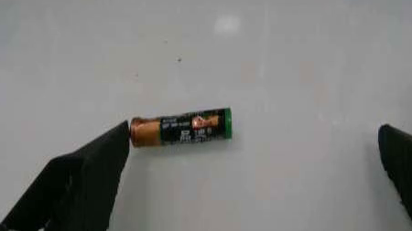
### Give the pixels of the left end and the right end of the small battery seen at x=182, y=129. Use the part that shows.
x=130, y=135 and x=231, y=123

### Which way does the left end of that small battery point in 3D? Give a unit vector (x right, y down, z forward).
x=-0.99, y=0.09, z=0.14

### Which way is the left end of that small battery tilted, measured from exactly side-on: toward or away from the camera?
away from the camera

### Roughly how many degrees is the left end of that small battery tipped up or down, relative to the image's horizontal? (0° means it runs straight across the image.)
down by 6 deg

